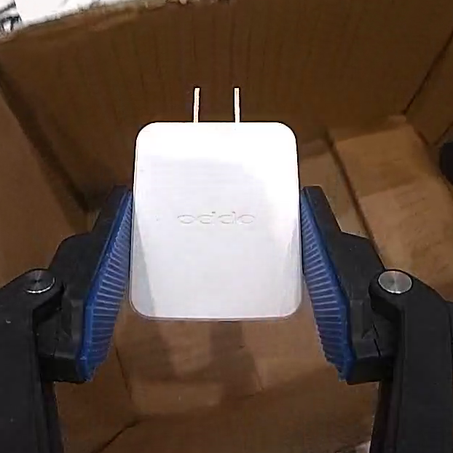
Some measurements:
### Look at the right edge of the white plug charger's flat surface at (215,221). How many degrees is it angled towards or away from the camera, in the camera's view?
1 degree away from the camera

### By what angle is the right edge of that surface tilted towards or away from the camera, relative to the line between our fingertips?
0 degrees

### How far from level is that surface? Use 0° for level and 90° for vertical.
9 degrees

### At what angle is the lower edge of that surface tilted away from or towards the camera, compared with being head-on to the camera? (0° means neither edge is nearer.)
8 degrees towards the camera

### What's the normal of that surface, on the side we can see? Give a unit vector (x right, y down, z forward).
[0.03, -0.13, -0.99]

